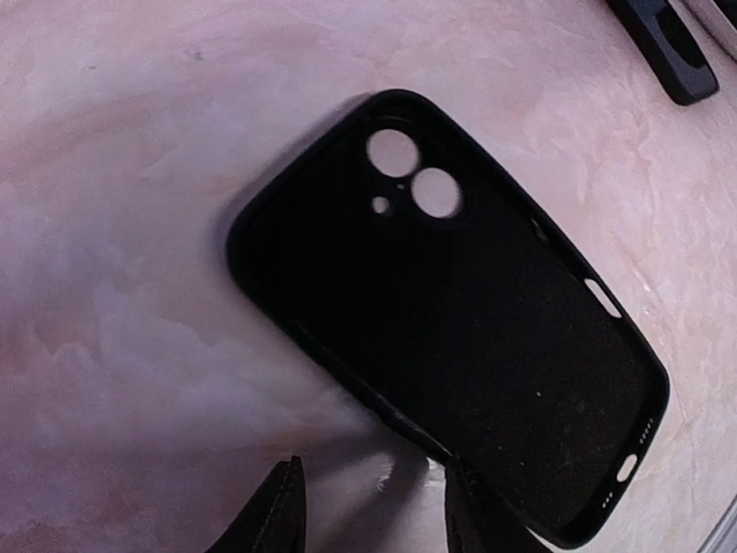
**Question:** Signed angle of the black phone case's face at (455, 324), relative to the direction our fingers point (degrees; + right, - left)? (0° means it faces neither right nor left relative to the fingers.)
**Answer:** 18

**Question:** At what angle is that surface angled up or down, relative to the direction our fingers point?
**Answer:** 35 degrees up.

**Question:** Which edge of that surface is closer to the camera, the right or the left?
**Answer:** Left.

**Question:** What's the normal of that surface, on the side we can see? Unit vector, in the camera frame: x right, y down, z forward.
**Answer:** x=0.24, y=-0.16, z=-0.96

